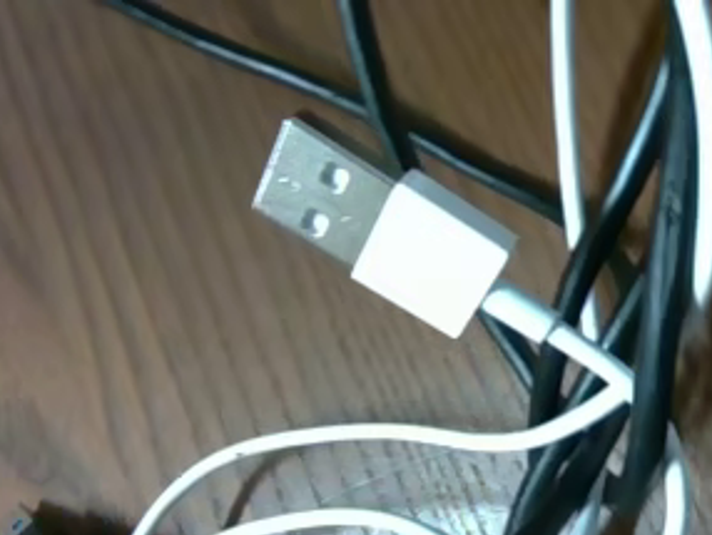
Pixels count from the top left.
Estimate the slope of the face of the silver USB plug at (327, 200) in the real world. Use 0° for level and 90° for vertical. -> 44°
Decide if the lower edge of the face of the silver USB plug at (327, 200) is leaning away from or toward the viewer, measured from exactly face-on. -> away from the viewer
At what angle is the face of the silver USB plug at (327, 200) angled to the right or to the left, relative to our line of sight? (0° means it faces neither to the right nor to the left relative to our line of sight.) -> 11° to the left
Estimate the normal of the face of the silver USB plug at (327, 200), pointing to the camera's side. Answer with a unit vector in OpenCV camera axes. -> x=-0.15, y=0.41, z=-0.90
